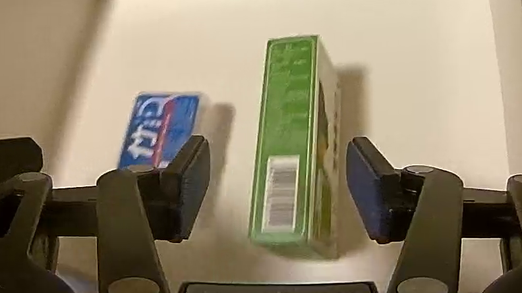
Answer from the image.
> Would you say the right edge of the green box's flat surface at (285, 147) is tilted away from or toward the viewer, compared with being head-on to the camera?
toward the viewer
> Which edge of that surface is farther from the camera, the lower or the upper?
the upper edge
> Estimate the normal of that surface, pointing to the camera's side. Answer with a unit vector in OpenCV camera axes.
x=-0.32, y=-0.35, z=-0.88
